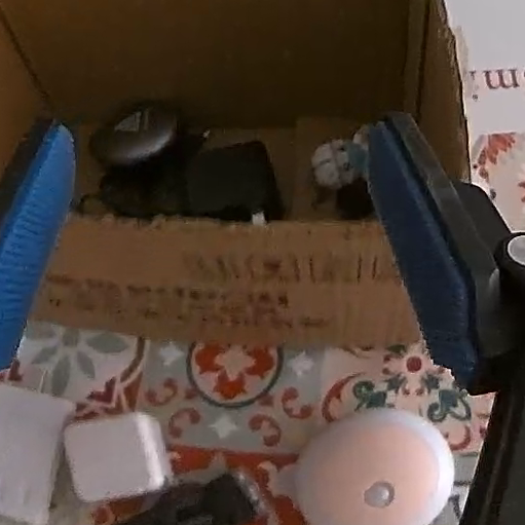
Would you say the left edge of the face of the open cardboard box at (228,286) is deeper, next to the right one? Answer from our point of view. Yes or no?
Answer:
Yes
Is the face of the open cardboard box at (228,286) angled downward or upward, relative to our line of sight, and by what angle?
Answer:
Downward by 71°
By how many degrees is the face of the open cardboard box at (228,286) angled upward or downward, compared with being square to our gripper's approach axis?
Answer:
Downward by 27°
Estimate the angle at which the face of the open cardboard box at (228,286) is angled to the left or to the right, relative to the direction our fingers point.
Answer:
To the left by 8°
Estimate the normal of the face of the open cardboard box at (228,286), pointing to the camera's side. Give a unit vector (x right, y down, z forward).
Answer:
(-0.09, 0.93, -0.37)
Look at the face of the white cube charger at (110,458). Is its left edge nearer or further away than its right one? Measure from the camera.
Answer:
Further away
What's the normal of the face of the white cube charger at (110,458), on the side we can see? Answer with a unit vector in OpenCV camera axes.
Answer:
(-0.16, -0.36, -0.92)
